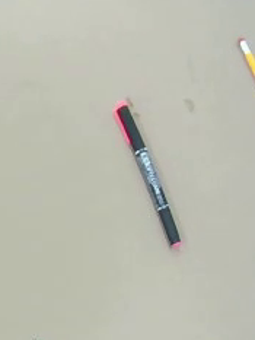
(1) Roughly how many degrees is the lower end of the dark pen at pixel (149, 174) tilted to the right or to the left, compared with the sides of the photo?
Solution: right by 22 degrees
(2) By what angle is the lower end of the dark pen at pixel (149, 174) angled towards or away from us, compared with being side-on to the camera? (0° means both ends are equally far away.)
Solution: towards by 14 degrees
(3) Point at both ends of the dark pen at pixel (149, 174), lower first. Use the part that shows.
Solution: (177, 247) and (117, 102)
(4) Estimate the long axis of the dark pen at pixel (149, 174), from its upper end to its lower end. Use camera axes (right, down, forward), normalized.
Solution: [0.37, 0.89, -0.26]
